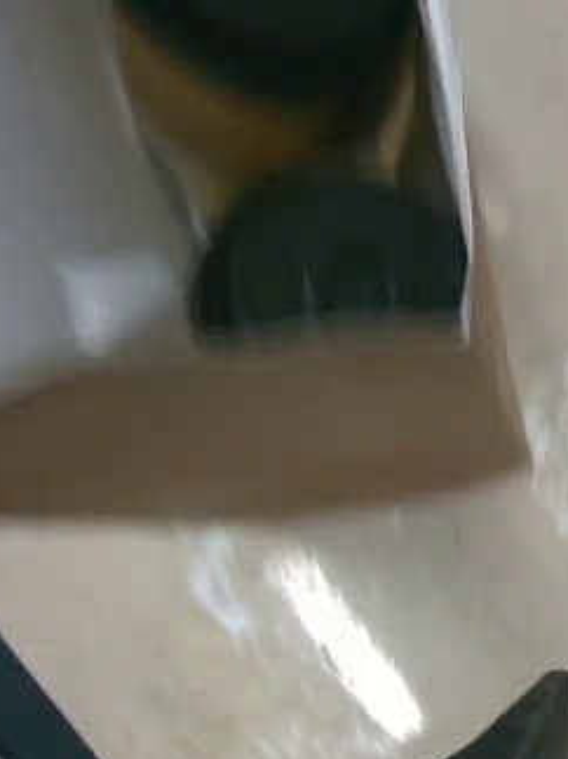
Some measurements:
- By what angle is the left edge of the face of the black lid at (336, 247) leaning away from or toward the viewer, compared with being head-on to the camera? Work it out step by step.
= Normal (right, down, forward): (0.03, -0.16, -0.99)
Result: Toward by 5°.
